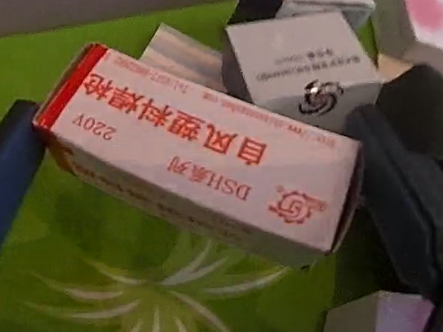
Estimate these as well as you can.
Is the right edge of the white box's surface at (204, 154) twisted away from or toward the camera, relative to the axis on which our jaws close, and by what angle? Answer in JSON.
{"direction": "none", "degrees": 0}
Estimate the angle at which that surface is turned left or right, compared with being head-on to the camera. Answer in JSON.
{"direction": "right", "degrees": 2}
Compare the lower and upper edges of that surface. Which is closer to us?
The lower edge.
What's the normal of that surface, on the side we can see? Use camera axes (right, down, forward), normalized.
[0.07, -0.34, -0.94]
